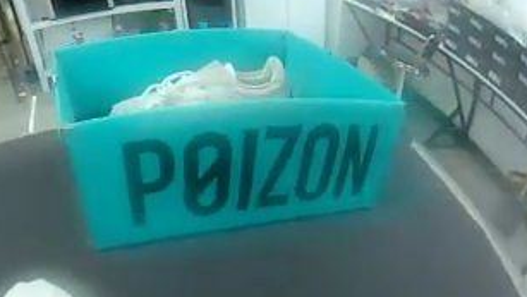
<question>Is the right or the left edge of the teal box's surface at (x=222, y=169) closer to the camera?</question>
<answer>the left edge</answer>
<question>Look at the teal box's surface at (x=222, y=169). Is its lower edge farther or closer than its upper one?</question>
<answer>farther</answer>
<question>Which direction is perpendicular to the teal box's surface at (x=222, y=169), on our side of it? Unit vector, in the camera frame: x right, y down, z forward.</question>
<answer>[0.42, 0.50, -0.76]</answer>
